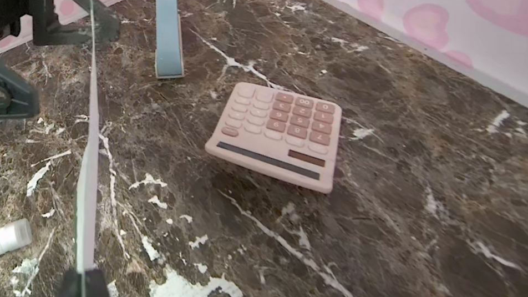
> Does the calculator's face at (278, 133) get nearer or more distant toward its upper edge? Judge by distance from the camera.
More distant
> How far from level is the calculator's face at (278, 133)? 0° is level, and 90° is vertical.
7 deg
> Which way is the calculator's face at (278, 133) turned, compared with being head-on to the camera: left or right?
Right
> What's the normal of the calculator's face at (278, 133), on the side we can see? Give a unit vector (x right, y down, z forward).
(0.13, -0.70, -0.71)
